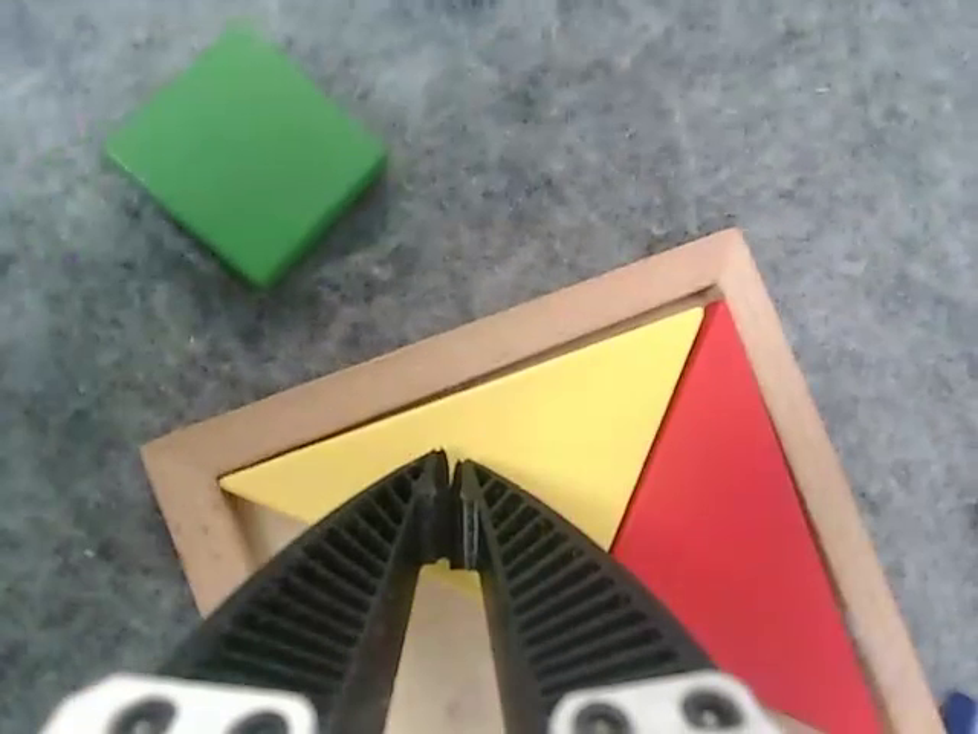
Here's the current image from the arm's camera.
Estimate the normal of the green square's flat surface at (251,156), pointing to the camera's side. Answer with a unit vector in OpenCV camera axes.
(0.19, -0.10, -0.98)
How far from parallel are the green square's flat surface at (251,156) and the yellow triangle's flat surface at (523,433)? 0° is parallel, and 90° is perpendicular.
1 deg.
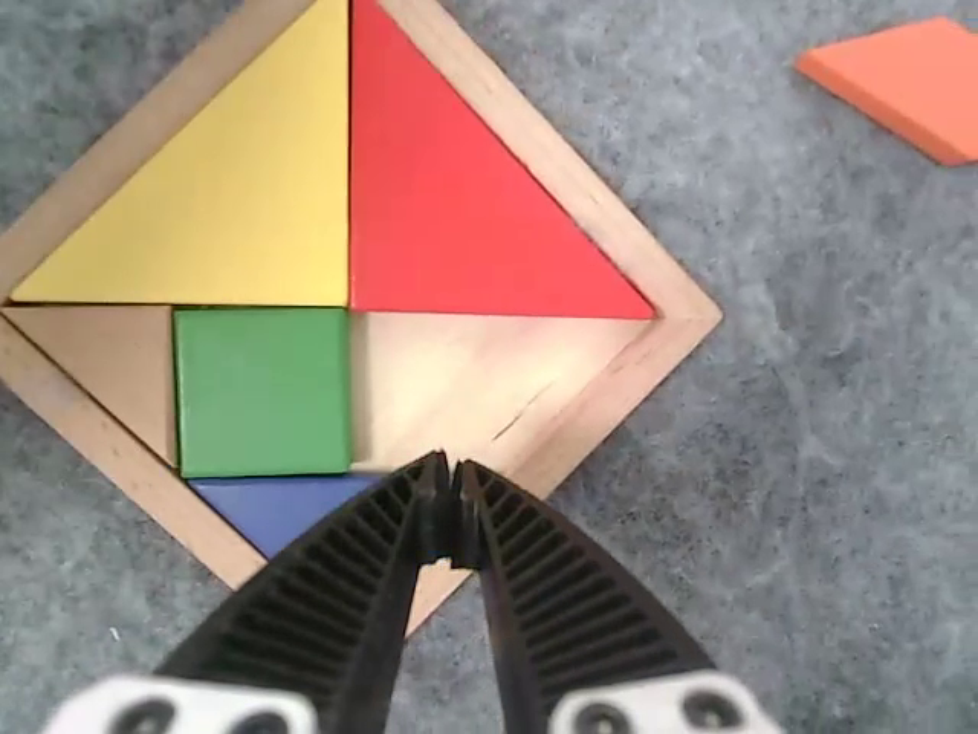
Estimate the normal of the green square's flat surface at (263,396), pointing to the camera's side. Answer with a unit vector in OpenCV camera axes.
(0.12, 0.06, -0.99)
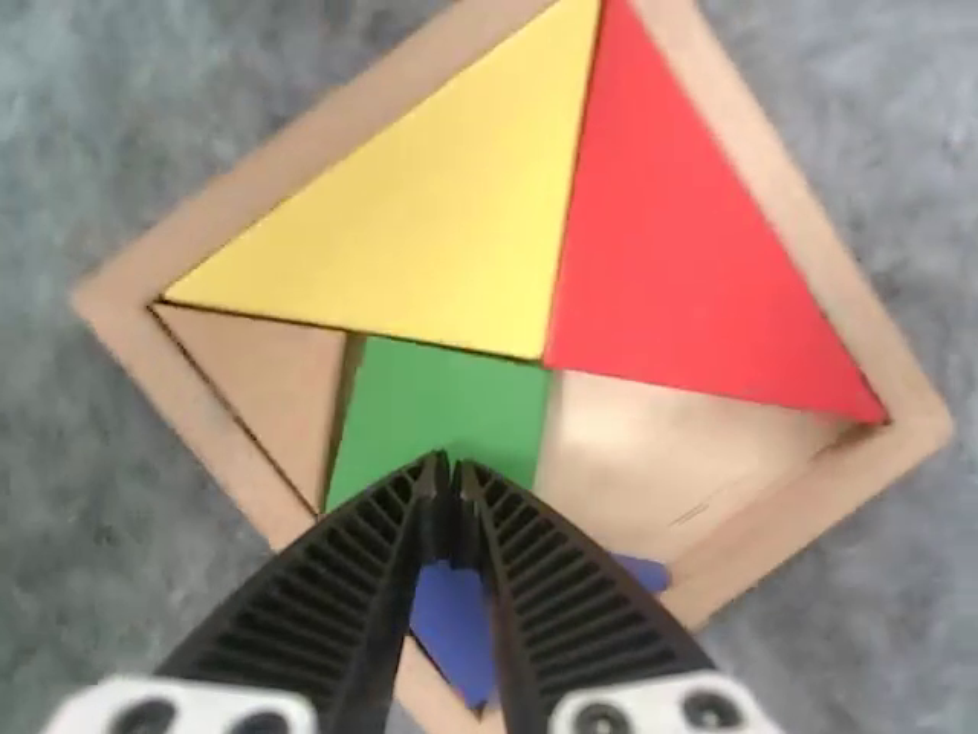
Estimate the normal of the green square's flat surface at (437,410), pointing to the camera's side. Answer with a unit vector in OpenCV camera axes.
(0.06, 0.15, -0.99)
